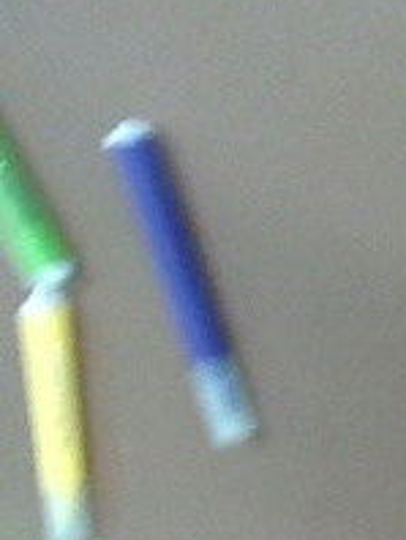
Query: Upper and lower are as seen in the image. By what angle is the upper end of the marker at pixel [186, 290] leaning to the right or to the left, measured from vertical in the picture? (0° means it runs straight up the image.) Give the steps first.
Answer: Ends: upper [127, 121]; lower [238, 443]
Result: left by 19°
